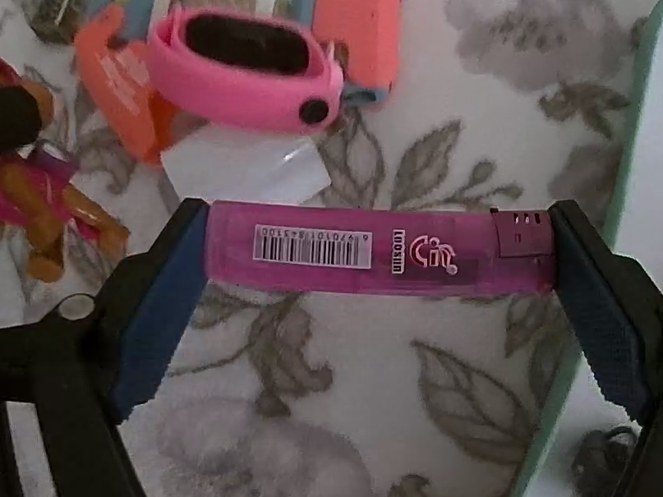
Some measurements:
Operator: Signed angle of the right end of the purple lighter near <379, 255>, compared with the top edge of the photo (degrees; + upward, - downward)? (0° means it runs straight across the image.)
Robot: -1
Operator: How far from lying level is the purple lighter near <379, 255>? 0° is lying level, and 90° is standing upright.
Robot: 8 degrees
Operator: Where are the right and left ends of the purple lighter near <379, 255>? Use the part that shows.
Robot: <554, 250> and <205, 245>
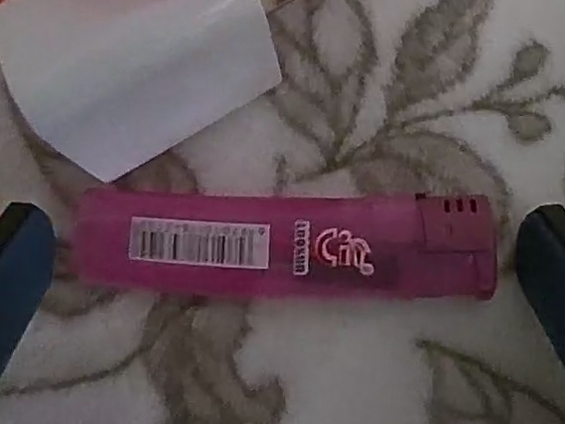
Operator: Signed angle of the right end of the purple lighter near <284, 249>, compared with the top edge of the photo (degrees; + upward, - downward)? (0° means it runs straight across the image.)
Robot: -1
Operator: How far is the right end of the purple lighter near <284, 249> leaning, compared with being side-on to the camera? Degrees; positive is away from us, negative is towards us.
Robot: -3
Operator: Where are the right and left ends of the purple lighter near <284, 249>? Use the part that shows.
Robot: <499, 245> and <68, 236>
